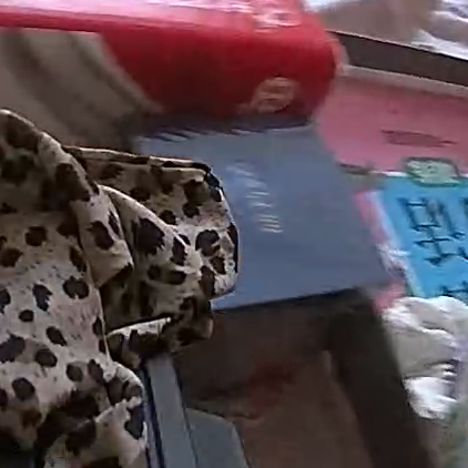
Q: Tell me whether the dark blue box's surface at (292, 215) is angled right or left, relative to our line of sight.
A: right
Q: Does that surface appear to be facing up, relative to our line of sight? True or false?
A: true
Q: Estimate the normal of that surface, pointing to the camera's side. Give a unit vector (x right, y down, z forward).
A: x=0.36, y=-0.57, z=-0.74
